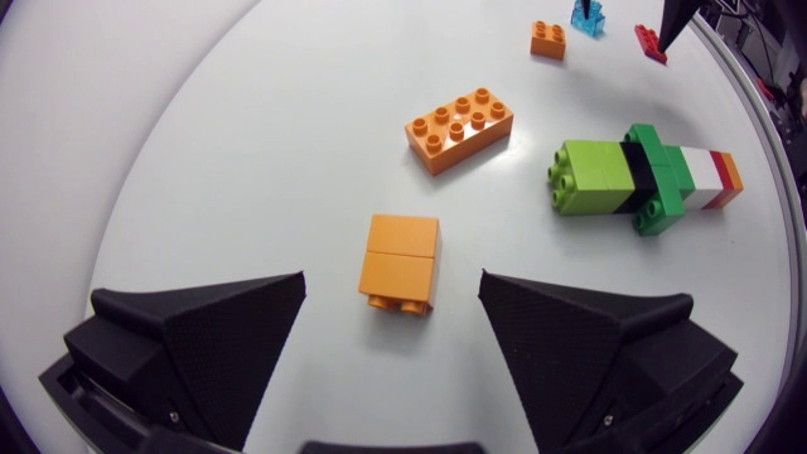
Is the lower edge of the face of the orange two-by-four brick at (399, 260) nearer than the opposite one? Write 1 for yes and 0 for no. 1
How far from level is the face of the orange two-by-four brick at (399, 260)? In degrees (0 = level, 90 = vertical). 0°
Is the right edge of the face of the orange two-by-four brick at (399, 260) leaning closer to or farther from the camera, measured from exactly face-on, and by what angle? closer by 12°
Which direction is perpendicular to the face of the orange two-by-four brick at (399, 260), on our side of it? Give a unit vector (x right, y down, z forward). [-0.18, -0.37, -0.91]
